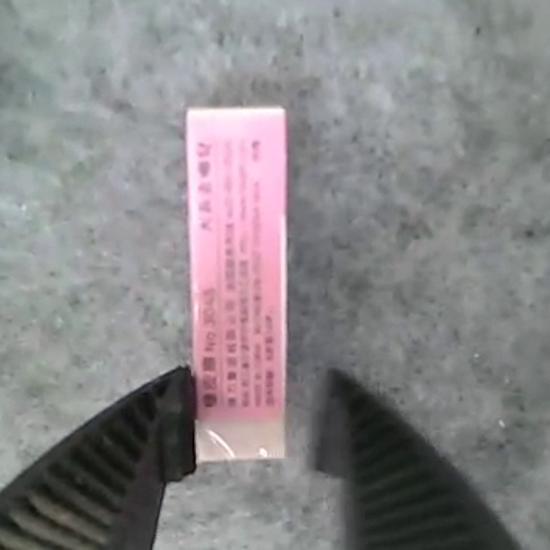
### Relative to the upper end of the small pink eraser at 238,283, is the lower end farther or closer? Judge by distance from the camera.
Farther

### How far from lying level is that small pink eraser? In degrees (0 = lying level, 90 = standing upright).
4 deg

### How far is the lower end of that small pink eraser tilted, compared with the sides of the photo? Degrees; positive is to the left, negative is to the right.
0

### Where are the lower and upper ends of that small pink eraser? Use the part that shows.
238,458 and 238,108

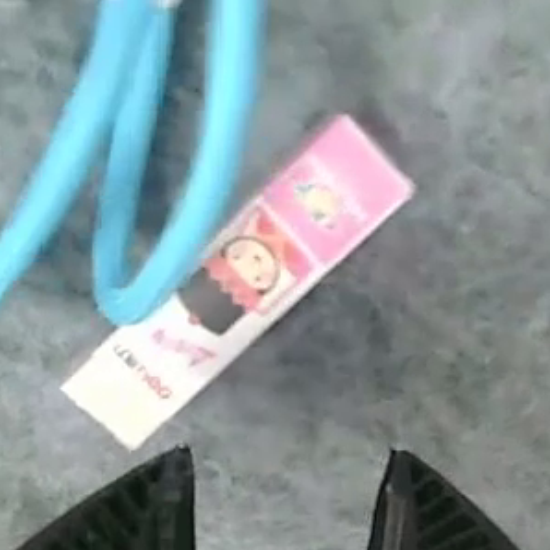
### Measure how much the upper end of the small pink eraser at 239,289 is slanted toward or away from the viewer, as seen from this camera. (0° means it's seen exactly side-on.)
9 deg toward the viewer

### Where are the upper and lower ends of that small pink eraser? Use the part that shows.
379,148 and 101,428

